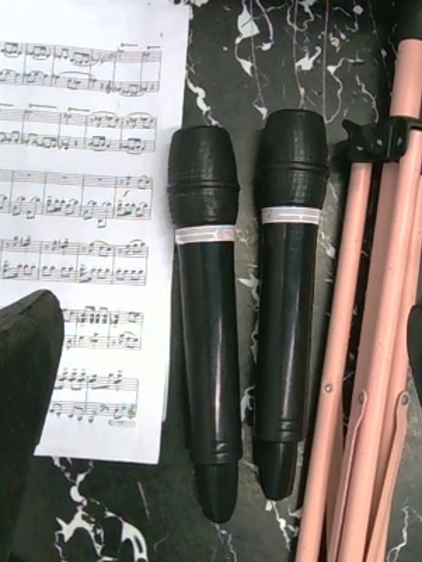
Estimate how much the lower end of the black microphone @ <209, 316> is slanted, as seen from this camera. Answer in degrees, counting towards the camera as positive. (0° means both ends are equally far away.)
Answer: -6
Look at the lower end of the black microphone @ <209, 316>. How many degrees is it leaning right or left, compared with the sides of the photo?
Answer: 4° right
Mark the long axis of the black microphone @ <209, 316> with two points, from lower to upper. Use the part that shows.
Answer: <222, 522> and <197, 126>
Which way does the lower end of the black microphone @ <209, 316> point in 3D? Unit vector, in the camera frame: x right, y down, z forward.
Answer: (0.07, 1.00, 0.04)
